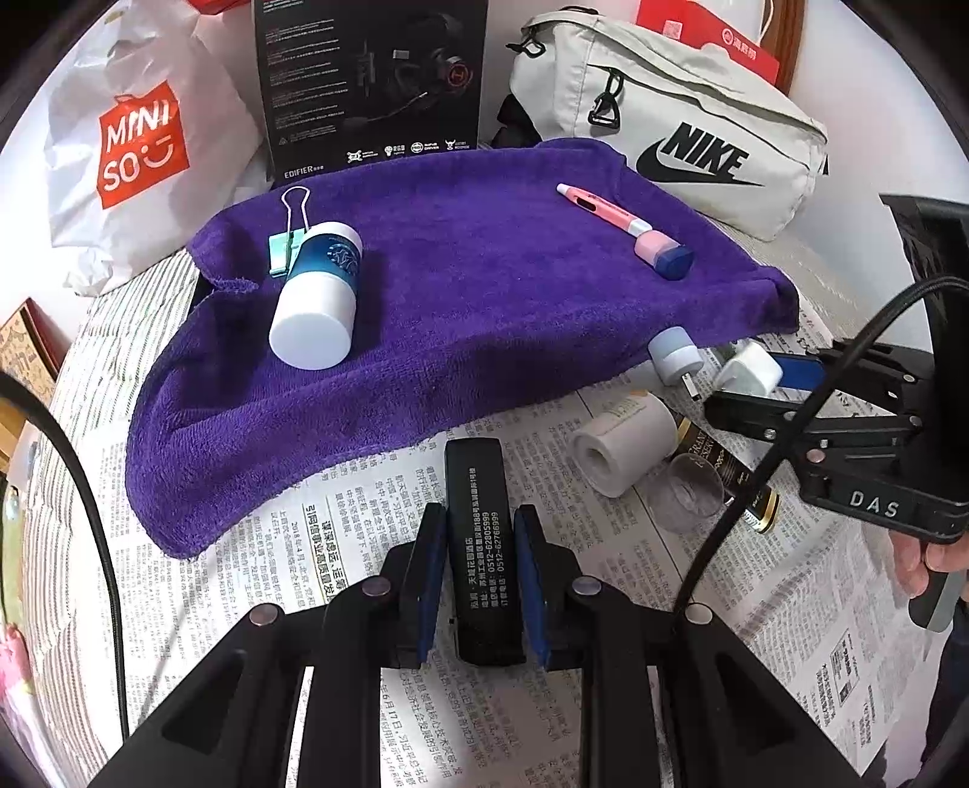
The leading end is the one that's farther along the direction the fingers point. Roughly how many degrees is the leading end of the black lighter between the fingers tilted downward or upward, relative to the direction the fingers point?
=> 45° up
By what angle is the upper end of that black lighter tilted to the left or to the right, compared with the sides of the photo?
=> 5° left
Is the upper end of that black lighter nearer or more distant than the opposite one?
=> More distant
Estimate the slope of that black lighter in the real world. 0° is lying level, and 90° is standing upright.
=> 5°
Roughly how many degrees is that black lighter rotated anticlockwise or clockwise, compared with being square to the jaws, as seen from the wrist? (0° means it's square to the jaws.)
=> 7° anticlockwise
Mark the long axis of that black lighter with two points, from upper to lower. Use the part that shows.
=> (x=471, y=437) and (x=493, y=667)
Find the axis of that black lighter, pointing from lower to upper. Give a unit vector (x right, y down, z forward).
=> x=-0.09, y=-0.83, z=0.55
